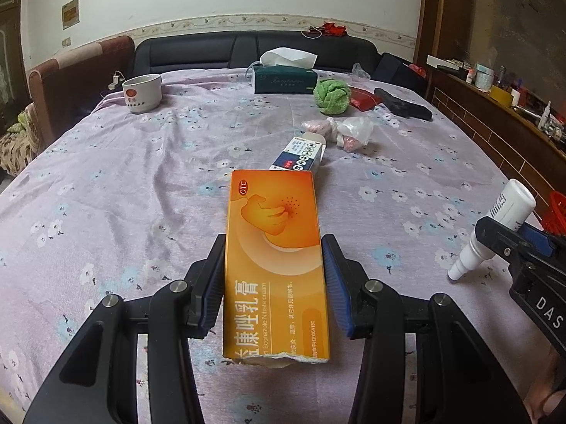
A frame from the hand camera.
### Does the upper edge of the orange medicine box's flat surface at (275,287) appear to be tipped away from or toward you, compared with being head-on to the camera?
away

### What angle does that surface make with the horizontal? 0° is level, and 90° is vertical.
11°

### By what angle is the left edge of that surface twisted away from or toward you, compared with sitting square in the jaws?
toward by 4°

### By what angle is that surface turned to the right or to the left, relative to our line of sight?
right by 4°

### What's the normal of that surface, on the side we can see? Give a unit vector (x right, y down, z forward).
(0.10, -0.54, -0.83)

